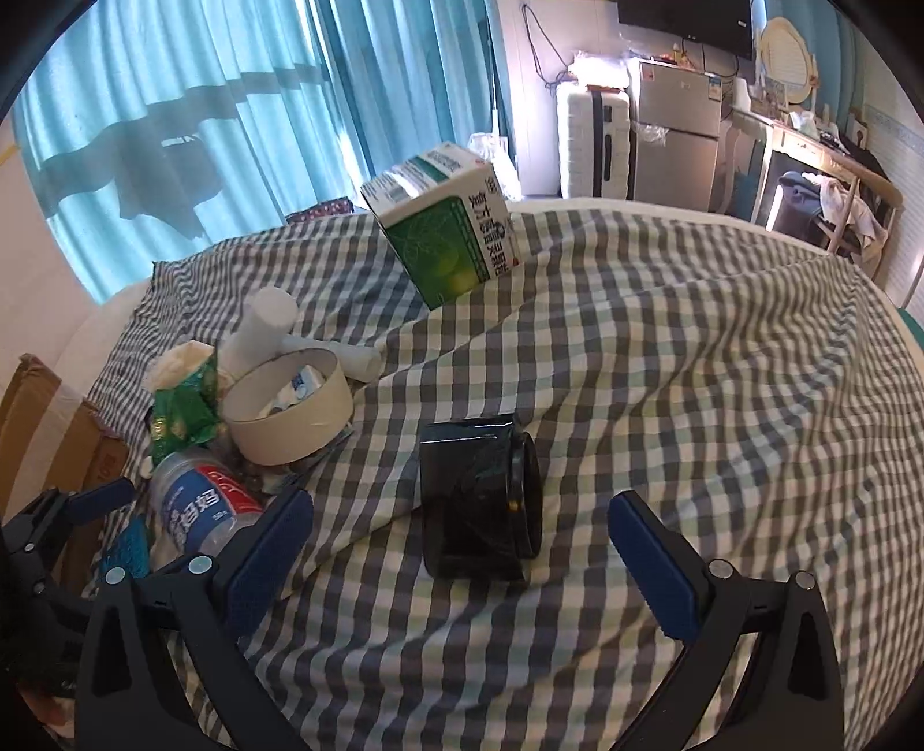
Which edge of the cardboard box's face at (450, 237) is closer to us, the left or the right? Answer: The left edge
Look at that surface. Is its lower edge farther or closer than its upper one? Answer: Farther
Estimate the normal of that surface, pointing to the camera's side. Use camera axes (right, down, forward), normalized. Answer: x=0.36, y=0.68, z=-0.63
